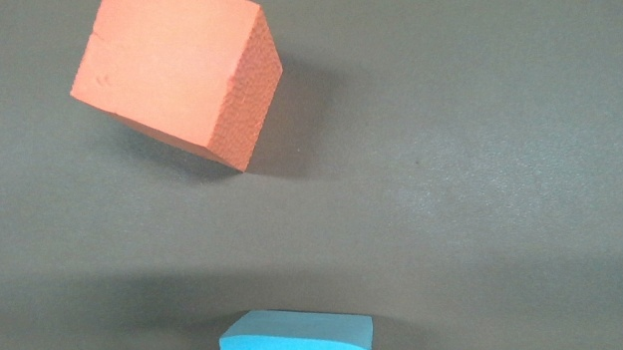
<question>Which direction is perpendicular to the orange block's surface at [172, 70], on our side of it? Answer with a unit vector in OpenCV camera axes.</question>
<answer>[-0.10, -0.14, -0.99]</answer>
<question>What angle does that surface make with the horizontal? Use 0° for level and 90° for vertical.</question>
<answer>2°</answer>
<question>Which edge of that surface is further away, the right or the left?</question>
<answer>left</answer>
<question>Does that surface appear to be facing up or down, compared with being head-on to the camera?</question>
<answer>up</answer>
